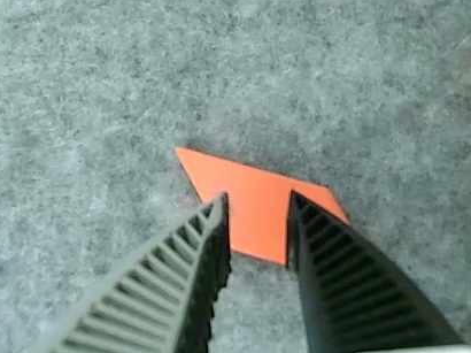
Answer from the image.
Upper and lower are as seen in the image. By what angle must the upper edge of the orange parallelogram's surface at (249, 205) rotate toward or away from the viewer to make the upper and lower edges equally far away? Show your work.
Normal (right, down, forward): x=-0.17, y=0.01, z=-0.99
Result: Turn it away from the viewer by 4 degrees
